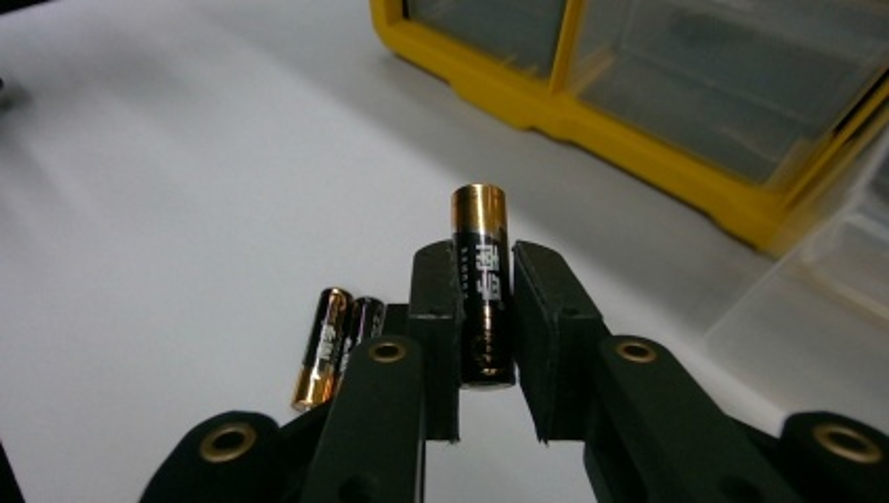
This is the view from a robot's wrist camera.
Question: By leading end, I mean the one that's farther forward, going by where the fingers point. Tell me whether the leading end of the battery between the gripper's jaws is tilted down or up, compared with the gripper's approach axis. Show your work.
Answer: Ends: upper [478, 185]; lower [490, 386]
Axis, lower to upper (right, down, forward): (-0.02, -0.92, 0.39)
Fingers: (-0.01, -0.29, 0.96)
Result: up

